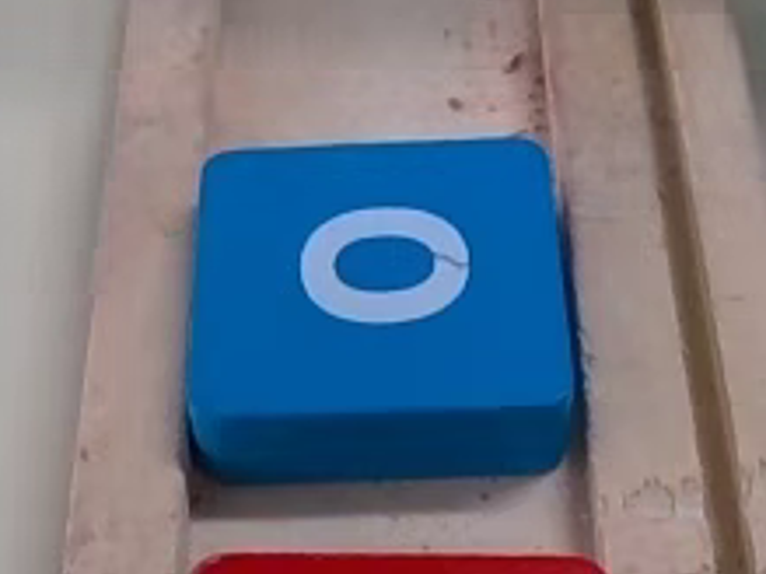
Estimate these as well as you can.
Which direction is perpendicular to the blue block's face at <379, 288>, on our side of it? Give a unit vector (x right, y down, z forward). x=0.02, y=-0.72, z=-0.69
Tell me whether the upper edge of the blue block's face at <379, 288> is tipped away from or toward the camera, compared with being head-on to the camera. Away
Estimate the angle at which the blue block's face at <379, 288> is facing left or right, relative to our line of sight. Right by 1°
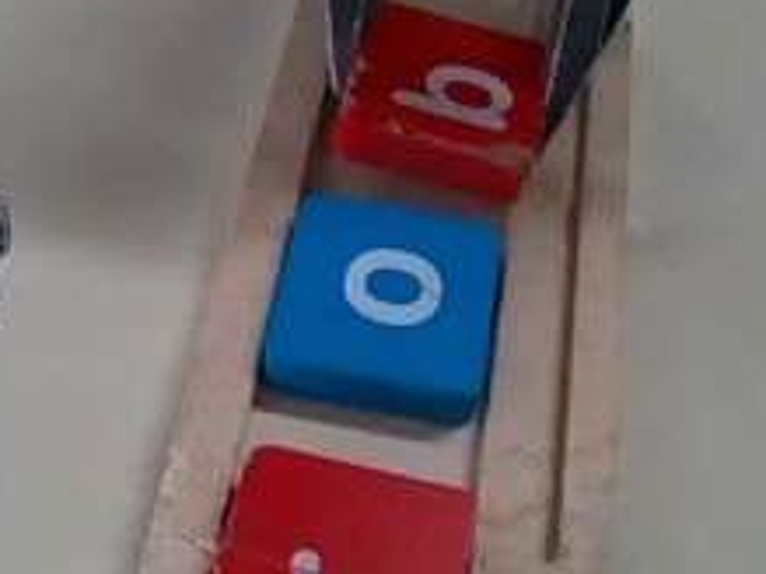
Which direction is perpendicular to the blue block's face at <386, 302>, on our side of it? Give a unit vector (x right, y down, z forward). x=0.07, y=-0.57, z=-0.82
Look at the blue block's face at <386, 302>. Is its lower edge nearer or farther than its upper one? Nearer
